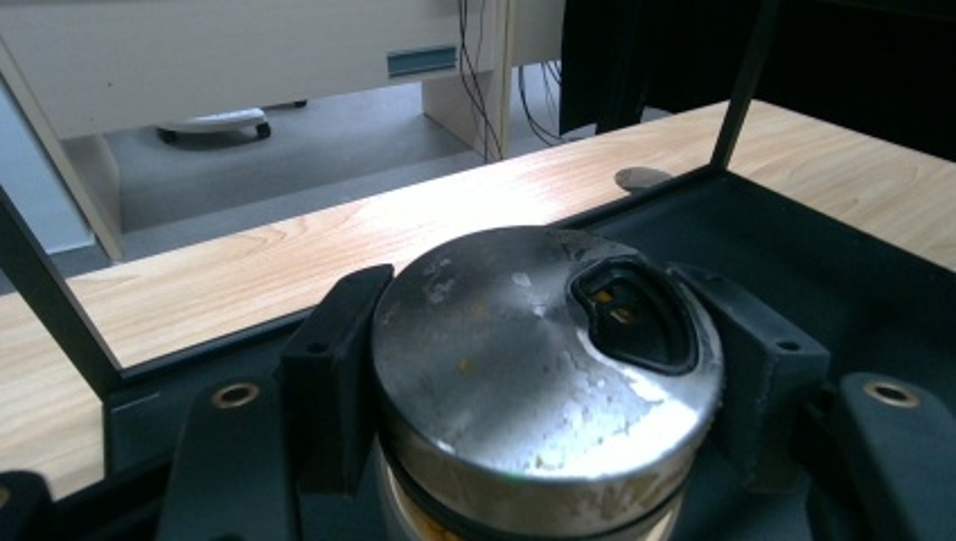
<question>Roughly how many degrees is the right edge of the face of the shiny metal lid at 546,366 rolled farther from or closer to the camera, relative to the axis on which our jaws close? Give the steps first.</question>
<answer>Normal (right, down, forward): (-0.01, -0.77, -0.64)
Line between the fingertips: (1.00, 0.01, 0.00)
Result: 1 degree closer</answer>
